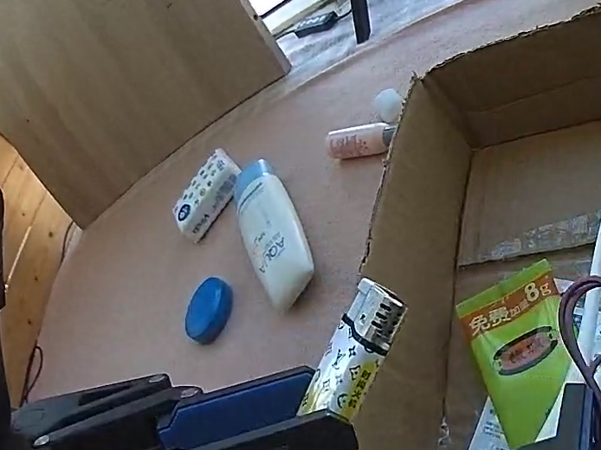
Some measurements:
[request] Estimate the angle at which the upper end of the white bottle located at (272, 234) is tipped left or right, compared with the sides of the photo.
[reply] Left by 20 deg
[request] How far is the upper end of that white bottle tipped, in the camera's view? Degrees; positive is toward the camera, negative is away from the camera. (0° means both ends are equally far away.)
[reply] -51
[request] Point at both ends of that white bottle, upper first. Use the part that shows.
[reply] (249, 163) and (299, 304)
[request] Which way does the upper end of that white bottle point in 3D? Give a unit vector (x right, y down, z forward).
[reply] [-0.27, -0.59, 0.76]
